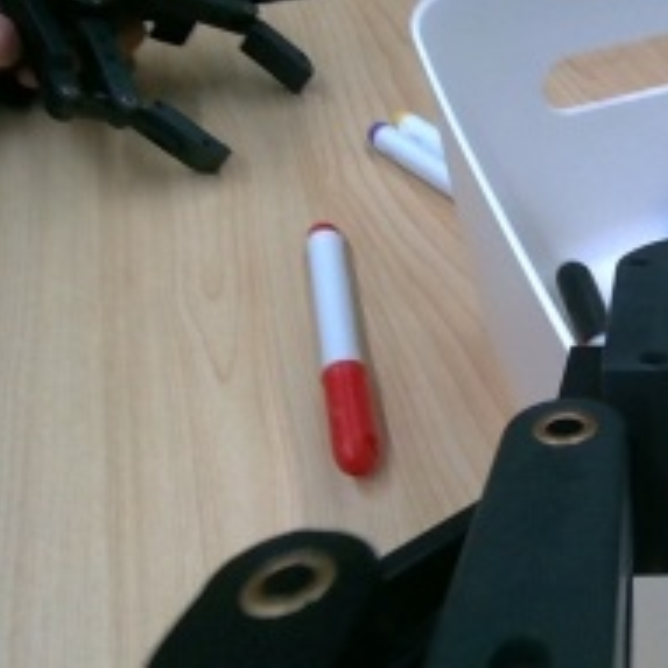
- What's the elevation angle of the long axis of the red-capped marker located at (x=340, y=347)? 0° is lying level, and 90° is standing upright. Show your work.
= Ends: upper (x=322, y=221); lower (x=358, y=475)
Axis, lower to upper (right, down, forward): [-0.12, -0.79, 0.61]
Up: [-0.25, -0.63, -0.74]
Result: 4 degrees
